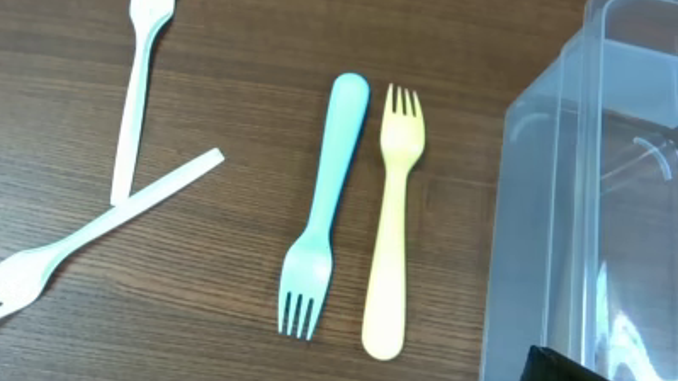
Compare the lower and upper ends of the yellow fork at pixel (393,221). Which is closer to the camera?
lower
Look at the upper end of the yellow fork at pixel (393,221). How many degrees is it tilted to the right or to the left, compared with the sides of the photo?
5 degrees right
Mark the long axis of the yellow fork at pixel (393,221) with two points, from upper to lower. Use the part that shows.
(405,86) and (379,359)
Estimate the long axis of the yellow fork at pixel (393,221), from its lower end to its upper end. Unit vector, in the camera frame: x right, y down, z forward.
x=0.12, y=-0.94, z=0.31
